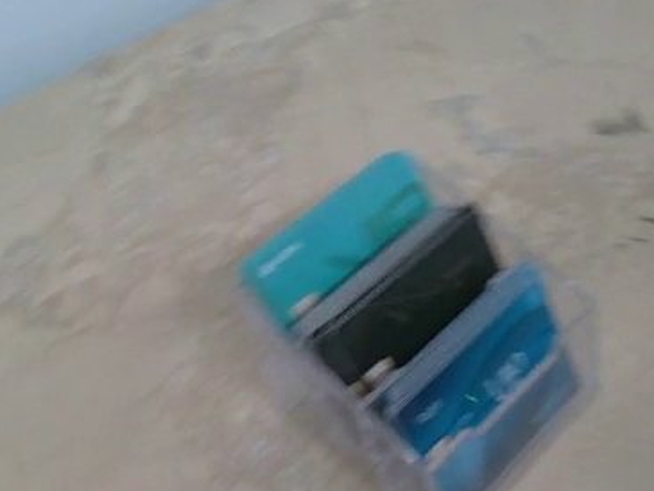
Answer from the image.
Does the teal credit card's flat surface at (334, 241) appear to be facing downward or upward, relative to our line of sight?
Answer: up
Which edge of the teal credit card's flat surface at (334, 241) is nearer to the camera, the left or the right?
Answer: left
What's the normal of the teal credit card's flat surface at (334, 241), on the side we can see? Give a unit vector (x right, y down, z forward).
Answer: x=0.40, y=-0.26, z=-0.88
